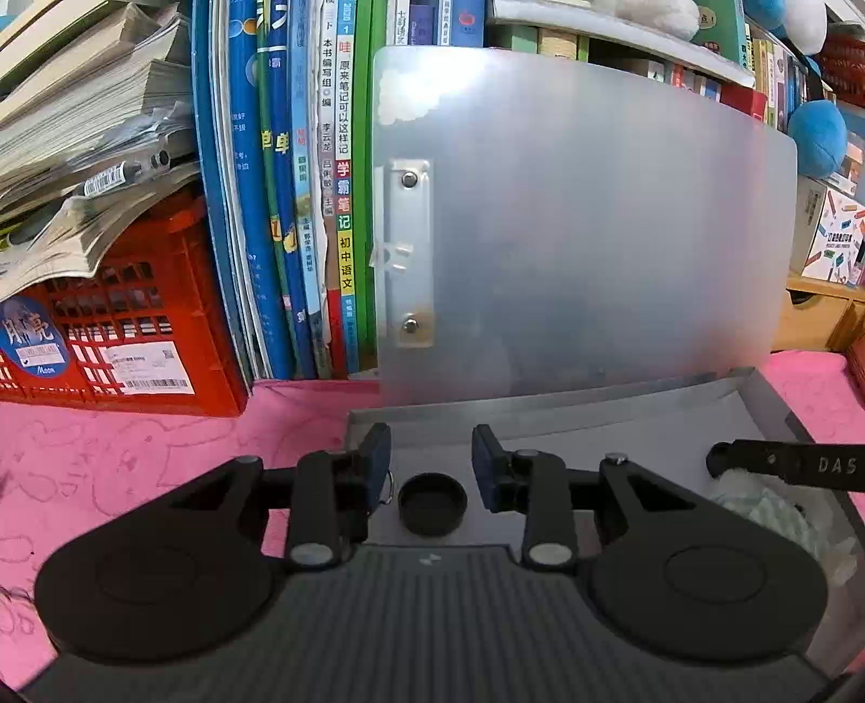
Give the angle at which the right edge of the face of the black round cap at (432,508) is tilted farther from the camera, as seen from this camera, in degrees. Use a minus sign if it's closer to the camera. 4
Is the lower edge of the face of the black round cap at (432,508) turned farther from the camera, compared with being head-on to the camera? nope
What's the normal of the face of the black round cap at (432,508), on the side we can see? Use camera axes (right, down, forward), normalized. (0.07, -0.74, -0.67)
